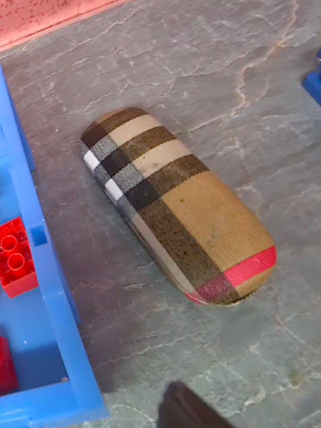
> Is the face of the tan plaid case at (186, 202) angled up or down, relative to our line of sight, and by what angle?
up by 23 degrees
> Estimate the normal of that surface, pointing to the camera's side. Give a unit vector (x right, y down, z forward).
[-0.16, -0.37, -0.92]
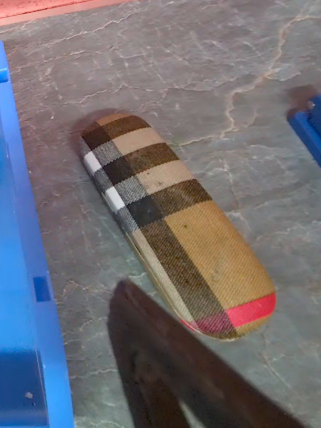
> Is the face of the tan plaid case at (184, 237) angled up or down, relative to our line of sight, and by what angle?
up by 12 degrees
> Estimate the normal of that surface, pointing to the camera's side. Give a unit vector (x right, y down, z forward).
[0.07, -0.26, -0.96]
